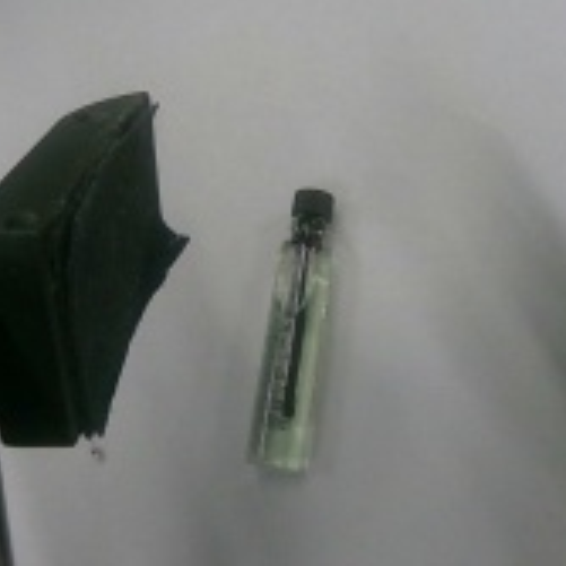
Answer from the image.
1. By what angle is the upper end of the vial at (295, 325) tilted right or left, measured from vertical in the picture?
Right by 8 deg.
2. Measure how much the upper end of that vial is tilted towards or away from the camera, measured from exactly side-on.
Away by 5 deg.
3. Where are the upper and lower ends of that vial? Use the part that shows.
(313, 189) and (275, 471)
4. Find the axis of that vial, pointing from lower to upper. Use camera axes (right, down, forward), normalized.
x=0.13, y=-0.98, z=0.14
